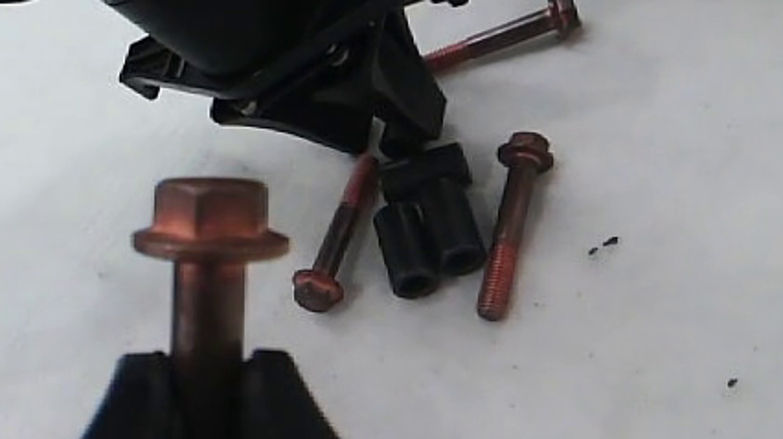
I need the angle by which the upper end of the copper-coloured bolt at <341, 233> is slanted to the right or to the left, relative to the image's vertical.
23 deg to the right.
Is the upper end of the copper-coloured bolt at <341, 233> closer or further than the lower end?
Further.
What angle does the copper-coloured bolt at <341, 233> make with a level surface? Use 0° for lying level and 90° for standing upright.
6 deg.
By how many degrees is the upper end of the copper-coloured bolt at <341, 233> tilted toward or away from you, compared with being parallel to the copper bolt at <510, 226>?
7 deg away from me.
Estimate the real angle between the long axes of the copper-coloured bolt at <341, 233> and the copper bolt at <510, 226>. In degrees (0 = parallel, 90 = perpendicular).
8 deg.
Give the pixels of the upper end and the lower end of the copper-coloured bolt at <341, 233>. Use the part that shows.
<374, 156> and <308, 310>
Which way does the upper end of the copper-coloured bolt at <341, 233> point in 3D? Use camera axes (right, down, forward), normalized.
x=0.30, y=-0.77, z=0.56
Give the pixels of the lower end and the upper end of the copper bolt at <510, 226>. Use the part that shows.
<489, 321> and <531, 132>
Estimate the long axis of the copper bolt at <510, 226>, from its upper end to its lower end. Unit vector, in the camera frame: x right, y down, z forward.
x=-0.25, y=0.86, z=-0.45
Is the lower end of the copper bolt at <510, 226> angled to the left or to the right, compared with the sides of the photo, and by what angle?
13 deg to the left.
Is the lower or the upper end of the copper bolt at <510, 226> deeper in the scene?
The upper end.
